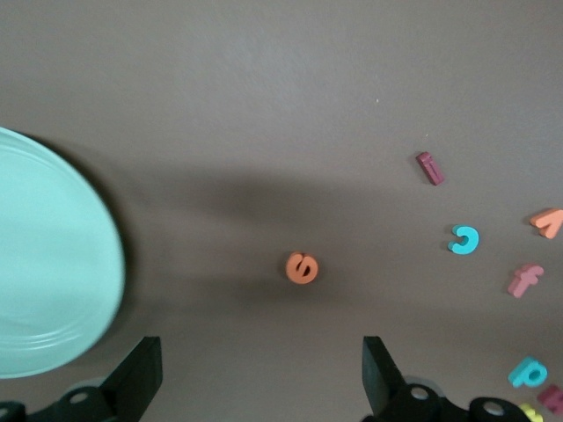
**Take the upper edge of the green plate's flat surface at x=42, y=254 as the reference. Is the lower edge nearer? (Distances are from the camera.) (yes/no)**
no

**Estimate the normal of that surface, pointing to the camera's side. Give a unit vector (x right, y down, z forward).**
(0.01, 0.20, -0.98)

